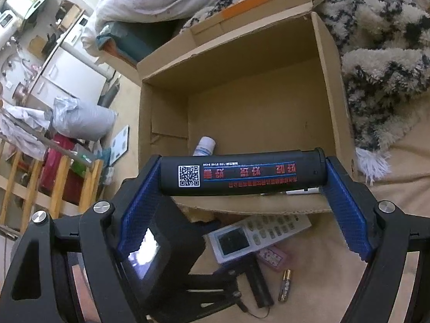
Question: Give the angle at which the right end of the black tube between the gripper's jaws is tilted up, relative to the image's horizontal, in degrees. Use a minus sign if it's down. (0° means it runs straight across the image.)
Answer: 5

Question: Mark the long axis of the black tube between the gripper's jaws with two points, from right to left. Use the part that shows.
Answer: (327,165) and (159,179)

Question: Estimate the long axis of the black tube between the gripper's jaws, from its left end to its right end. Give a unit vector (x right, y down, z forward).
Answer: x=1.00, y=-0.06, z=-0.03

